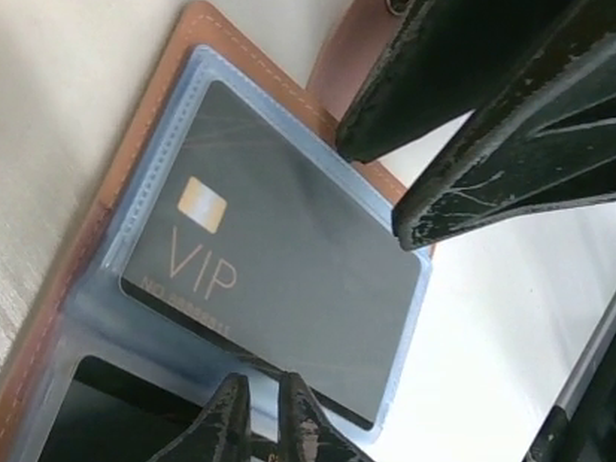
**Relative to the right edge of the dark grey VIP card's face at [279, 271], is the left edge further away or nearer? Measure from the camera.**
Nearer

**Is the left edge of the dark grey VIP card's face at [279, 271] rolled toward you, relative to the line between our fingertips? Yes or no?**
Yes

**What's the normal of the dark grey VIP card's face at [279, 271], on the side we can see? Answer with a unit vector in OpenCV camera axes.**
(0.68, -0.12, -0.72)

